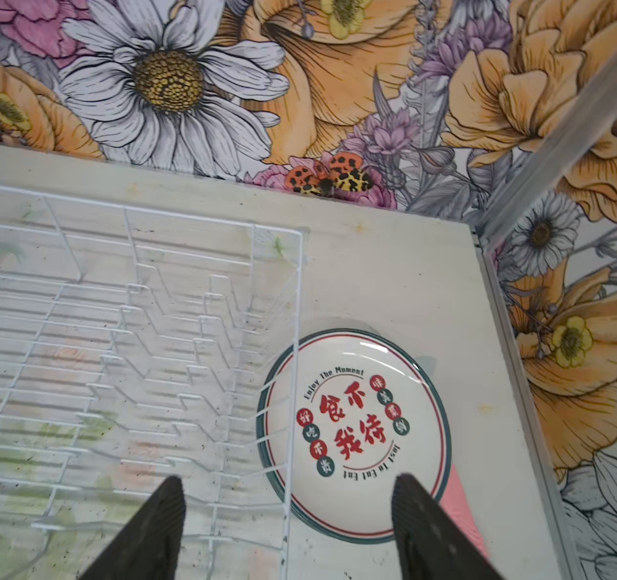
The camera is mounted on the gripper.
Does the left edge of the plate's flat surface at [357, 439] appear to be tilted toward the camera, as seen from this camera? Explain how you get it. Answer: Normal (right, down, forward): [0.15, -0.57, -0.81]
Result: Yep
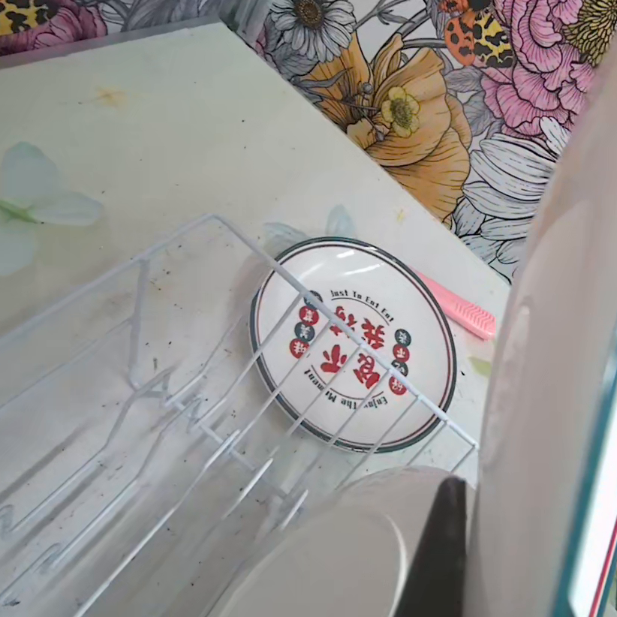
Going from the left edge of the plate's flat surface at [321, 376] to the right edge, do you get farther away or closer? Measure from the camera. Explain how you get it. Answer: Normal (right, down, forward): [0.34, -0.51, -0.79]
Result: Farther away
